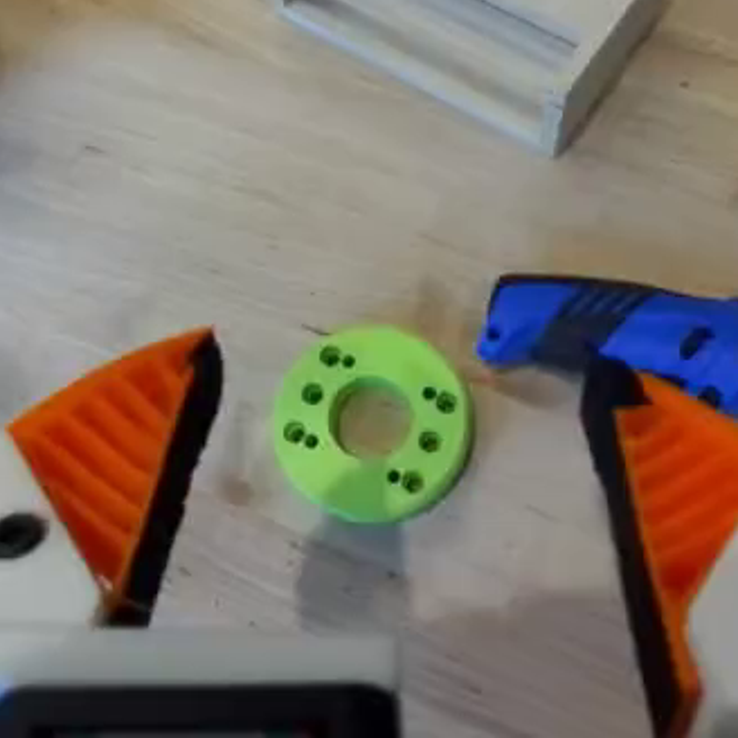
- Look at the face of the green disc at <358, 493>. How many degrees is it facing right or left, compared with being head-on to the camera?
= left by 7°
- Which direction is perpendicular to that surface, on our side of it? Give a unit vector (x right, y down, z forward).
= [-0.10, -0.28, -0.95]
